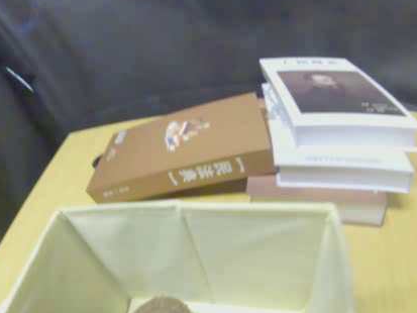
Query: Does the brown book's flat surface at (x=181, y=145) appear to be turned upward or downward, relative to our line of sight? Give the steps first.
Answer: Normal (right, down, forward): (-0.37, -0.75, -0.55)
Result: Upward.
